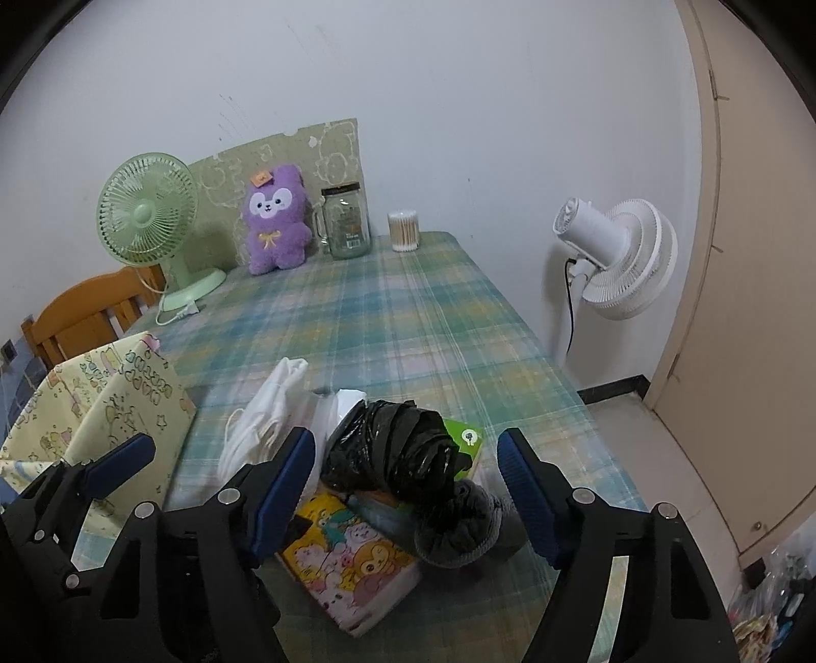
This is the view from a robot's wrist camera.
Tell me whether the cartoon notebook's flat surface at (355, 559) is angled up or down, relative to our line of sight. Up
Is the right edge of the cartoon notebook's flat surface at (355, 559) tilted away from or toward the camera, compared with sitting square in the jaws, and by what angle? Toward the camera by 13°
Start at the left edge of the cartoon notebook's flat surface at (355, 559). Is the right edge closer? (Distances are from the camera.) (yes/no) Yes
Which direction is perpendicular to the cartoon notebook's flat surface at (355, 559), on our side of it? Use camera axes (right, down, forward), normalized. x=-0.21, y=-0.86, z=-0.47
